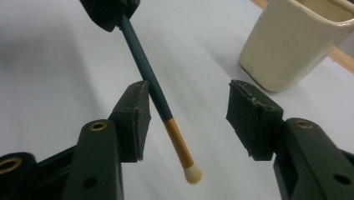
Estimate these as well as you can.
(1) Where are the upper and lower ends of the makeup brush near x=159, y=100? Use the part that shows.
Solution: x=121, y=16 and x=196, y=182
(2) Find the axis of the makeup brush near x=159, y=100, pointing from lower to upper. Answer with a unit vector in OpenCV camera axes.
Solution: (-0.40, -0.91, -0.13)
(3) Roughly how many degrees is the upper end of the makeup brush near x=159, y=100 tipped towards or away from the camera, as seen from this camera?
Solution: 7° towards the camera.
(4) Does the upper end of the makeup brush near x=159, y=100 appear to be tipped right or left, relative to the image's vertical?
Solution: Left.
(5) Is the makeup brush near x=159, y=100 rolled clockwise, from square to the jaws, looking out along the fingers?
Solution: No.
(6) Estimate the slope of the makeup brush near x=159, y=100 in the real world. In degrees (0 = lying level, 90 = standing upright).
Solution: 35°.
